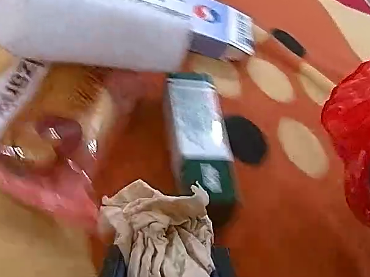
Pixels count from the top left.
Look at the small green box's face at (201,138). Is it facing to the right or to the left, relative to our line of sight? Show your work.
Normal (right, down, forward): [0.31, -0.58, -0.75]
Result: to the right
